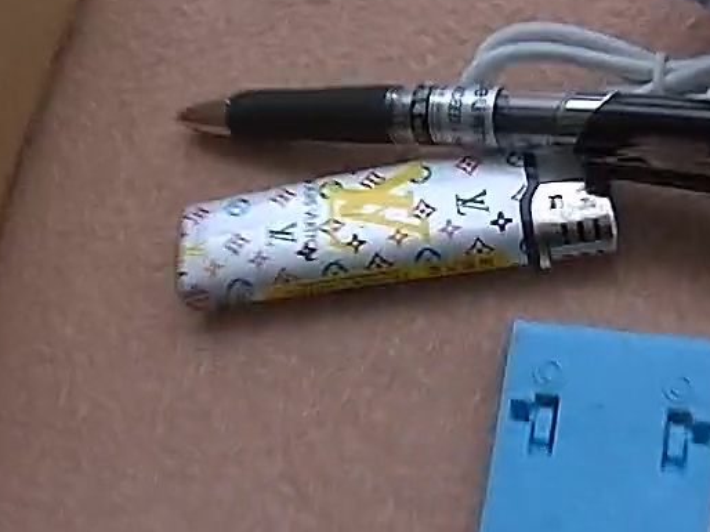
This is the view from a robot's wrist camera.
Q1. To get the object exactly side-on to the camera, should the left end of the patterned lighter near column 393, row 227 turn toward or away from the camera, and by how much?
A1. turn it toward the camera by 12 deg

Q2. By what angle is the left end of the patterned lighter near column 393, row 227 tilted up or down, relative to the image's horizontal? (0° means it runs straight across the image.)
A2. down by 8 deg

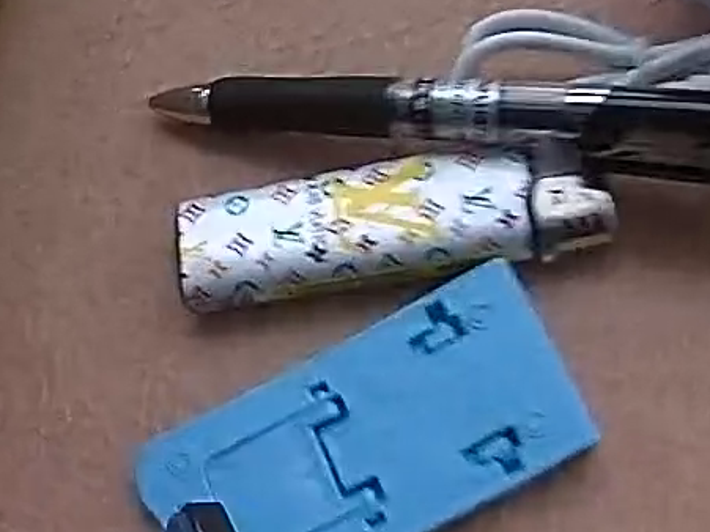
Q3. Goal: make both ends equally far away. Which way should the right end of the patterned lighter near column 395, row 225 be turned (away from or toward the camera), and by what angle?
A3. turn it away from the camera by 1 deg

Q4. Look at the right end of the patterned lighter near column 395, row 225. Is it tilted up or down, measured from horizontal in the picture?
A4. up

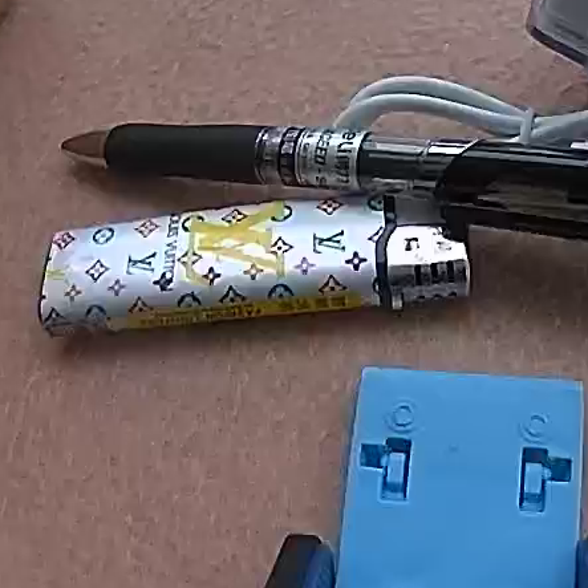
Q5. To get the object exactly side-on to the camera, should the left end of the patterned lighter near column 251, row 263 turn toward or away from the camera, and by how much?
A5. turn it toward the camera by 13 deg

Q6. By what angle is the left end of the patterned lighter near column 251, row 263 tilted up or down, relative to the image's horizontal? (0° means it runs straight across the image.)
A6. down by 5 deg

